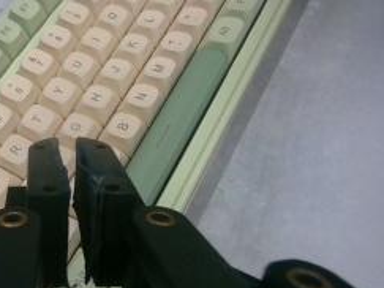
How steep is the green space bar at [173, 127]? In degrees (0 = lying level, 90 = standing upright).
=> 0 deg
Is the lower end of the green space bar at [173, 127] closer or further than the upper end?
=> closer
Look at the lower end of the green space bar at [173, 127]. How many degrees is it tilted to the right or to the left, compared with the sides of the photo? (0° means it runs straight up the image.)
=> left by 29 deg
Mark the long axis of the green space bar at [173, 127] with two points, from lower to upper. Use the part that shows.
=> [134, 196] and [218, 47]
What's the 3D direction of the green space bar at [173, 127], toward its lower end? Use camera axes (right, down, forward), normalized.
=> [-0.36, 0.75, -0.55]
